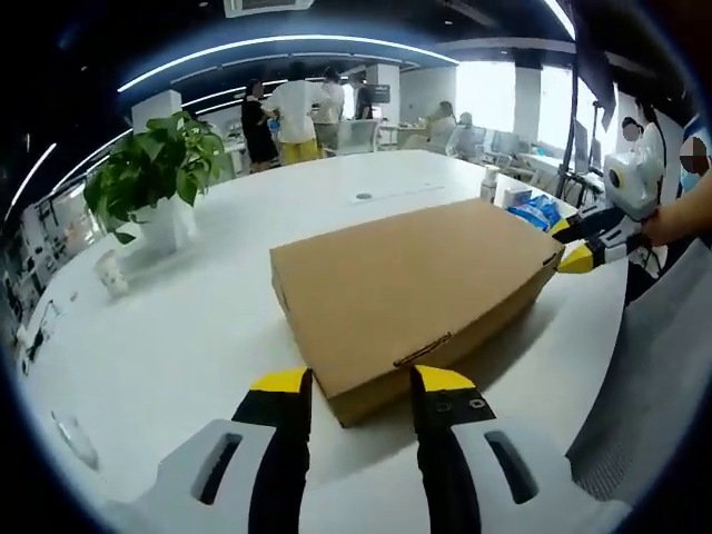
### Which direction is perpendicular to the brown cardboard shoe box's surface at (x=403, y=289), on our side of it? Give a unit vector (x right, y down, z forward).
x=-0.03, y=-0.78, z=-0.62

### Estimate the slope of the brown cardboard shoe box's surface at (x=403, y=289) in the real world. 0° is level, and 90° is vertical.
2°

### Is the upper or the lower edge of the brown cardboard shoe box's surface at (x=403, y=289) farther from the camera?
Upper

